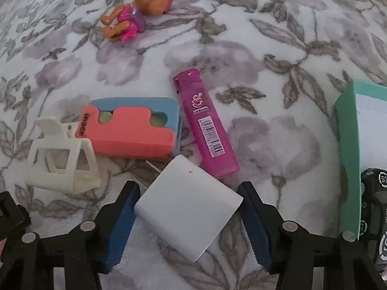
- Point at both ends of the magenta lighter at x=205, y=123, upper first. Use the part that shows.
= x=183, y=71 and x=226, y=176
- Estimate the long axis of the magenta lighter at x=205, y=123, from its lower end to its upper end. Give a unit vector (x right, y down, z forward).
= x=-0.32, y=-0.89, z=0.33
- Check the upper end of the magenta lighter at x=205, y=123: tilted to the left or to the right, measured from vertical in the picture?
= left
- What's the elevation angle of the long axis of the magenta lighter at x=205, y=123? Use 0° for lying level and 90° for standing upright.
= 1 degree
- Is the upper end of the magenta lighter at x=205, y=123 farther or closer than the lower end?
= farther
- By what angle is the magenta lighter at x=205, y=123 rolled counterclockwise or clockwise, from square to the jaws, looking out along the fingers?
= 23 degrees CCW
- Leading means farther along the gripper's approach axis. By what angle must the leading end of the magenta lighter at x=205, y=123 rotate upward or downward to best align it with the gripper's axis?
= turn it 50 degrees down
